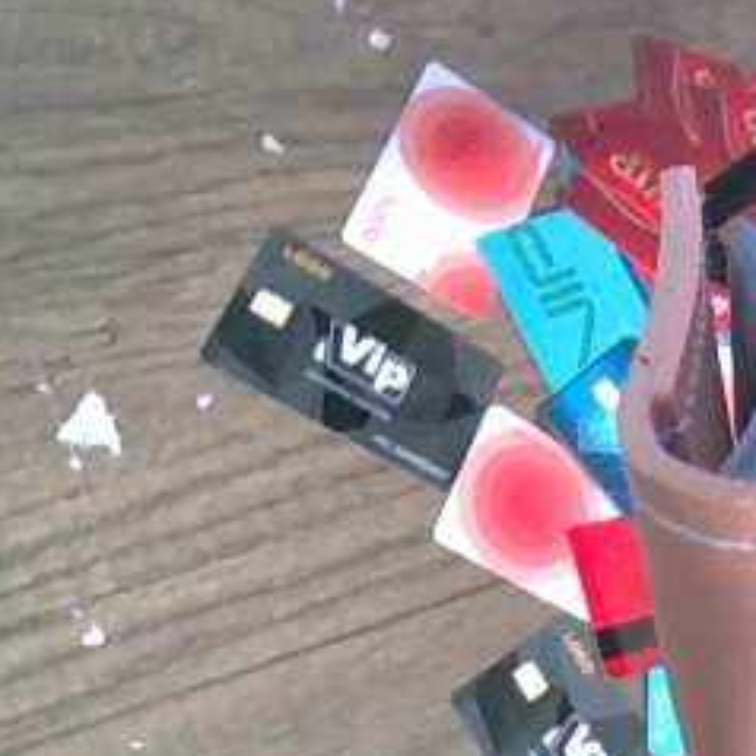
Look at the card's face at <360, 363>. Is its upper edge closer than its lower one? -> no
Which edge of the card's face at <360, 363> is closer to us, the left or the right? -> the left edge
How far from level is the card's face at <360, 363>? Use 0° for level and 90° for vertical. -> 0 degrees
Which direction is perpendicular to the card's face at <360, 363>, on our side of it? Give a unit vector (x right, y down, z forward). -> x=0.37, y=-0.33, z=-0.87
